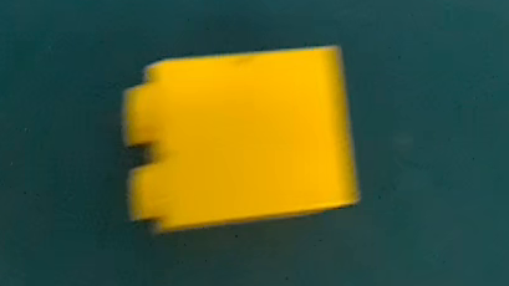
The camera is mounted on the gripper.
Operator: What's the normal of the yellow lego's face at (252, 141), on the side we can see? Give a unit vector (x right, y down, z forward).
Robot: x=0.17, y=-0.13, z=-0.98
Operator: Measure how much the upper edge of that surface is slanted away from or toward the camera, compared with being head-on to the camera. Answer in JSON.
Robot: {"direction": "away", "degrees": 7}
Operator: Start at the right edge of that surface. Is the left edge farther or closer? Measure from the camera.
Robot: closer
